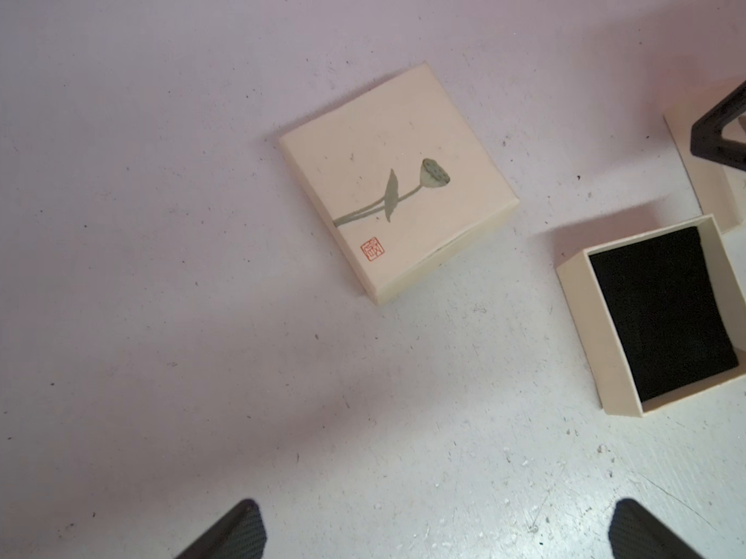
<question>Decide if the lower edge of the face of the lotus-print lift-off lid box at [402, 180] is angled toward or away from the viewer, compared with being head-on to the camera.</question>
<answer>toward</answer>
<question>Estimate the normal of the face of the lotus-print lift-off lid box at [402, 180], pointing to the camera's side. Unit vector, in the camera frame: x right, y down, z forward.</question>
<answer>(-0.04, -0.29, -0.96)</answer>
